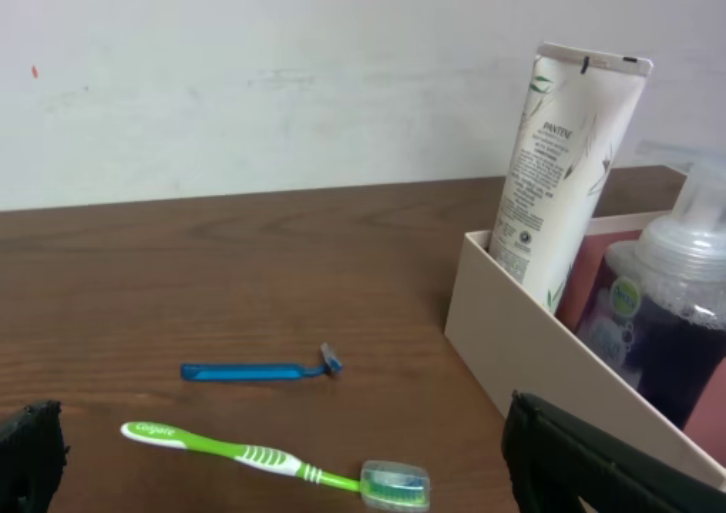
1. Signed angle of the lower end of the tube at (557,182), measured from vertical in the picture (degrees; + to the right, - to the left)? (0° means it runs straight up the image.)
-17
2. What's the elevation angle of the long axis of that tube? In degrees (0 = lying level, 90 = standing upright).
84 deg
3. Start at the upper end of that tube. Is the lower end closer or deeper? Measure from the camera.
Deeper
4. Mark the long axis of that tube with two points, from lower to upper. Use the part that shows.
(520,303) and (598,44)
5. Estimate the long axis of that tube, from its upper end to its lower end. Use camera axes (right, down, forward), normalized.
x=-0.11, y=0.90, z=0.42
